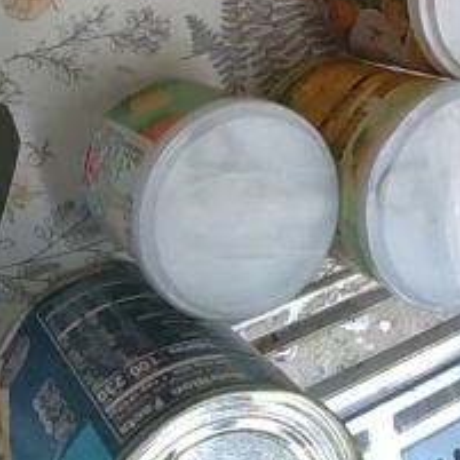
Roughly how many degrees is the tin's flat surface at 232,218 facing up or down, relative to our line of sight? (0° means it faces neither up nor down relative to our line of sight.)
down by 14 degrees
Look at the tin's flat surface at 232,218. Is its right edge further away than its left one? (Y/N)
Y
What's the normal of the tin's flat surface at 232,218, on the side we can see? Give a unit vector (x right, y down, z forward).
(0.40, 0.24, -0.89)
